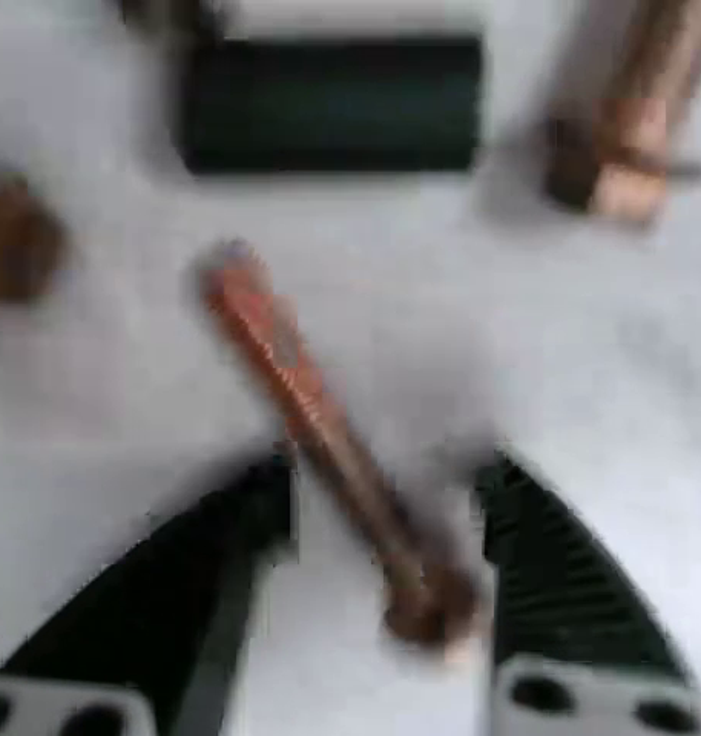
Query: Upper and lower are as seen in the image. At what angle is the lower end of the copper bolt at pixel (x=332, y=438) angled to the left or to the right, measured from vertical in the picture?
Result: Right by 34 deg.
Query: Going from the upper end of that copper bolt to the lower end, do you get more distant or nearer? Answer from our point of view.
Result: More distant.
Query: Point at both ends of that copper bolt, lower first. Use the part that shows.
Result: (x=463, y=635) and (x=209, y=253)
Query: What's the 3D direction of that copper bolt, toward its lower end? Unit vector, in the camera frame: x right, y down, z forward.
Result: [0.49, 0.78, 0.39]
